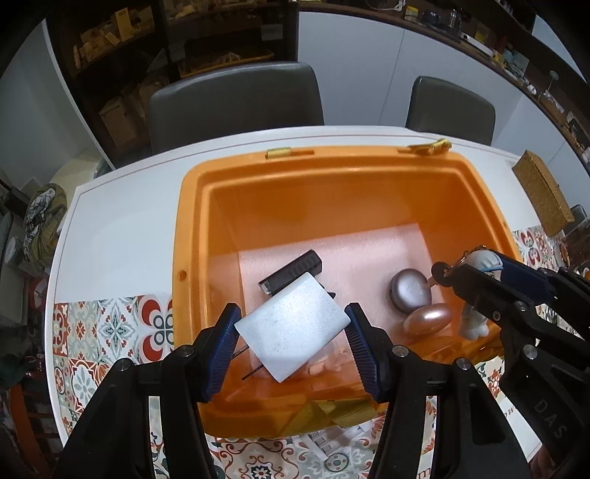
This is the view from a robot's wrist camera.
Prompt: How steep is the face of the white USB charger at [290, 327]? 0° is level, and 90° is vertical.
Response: 4°

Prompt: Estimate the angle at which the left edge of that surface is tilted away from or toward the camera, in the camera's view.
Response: Toward by 4°

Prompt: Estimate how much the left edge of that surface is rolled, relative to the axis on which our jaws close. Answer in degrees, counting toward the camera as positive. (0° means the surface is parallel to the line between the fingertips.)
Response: 4

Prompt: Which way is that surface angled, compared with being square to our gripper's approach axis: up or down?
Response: Up

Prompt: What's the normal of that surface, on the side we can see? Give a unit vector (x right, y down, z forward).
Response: (0.09, -0.47, -0.88)

